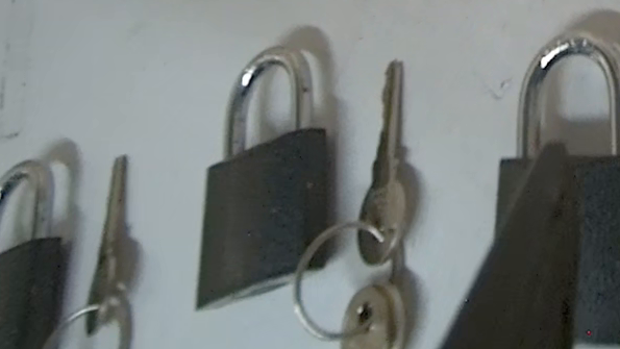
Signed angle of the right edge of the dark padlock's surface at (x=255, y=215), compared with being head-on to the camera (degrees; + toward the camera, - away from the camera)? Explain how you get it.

Normal (right, down, forward): x=-0.71, y=-0.08, z=-0.70
Result: 48

